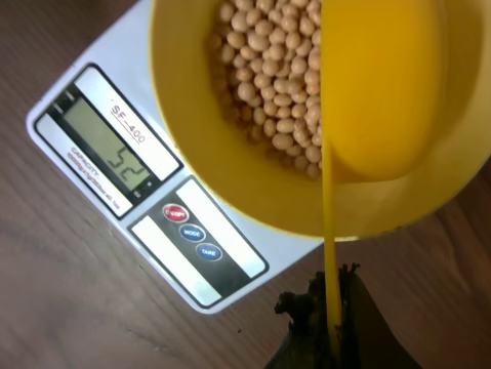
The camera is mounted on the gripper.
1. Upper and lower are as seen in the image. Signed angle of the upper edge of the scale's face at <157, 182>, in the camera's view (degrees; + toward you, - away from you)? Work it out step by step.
Normal (right, down, forward): (-0.31, 0.29, -0.90)
Result: 20
